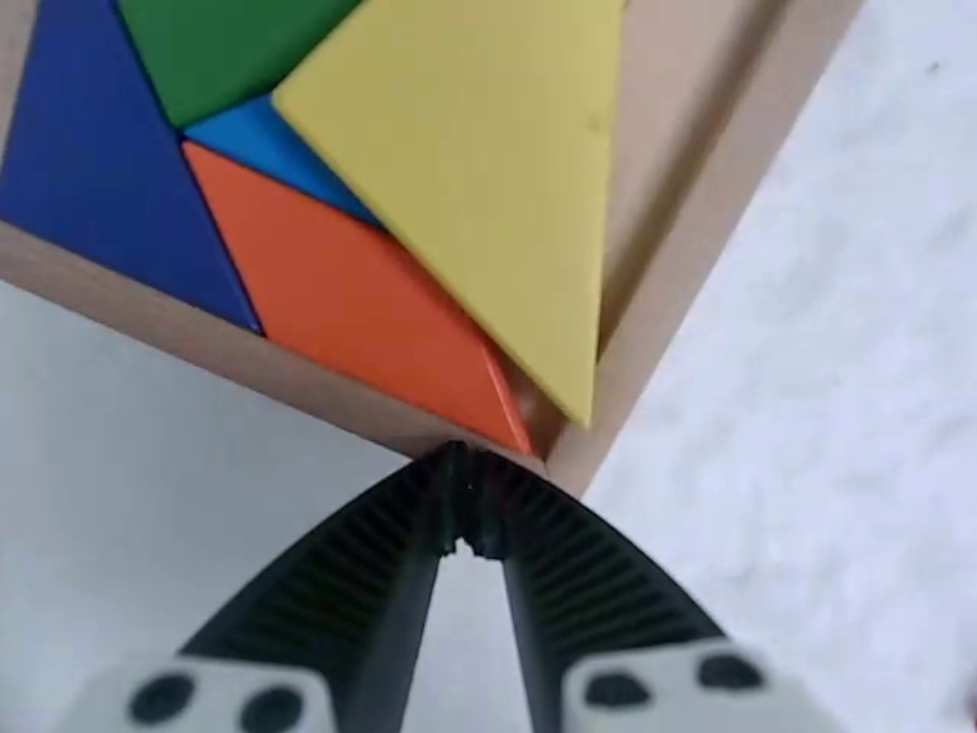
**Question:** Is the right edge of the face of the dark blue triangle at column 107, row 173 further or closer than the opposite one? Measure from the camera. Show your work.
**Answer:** Normal (right, down, forward): x=-0.09, y=0.28, z=-0.95
Result: Closer

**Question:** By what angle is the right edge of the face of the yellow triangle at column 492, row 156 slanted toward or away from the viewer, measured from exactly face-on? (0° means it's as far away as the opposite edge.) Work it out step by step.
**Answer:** Normal (right, down, forward): x=0.01, y=0.24, z=-0.97
Result: Away from the viewer by 1°

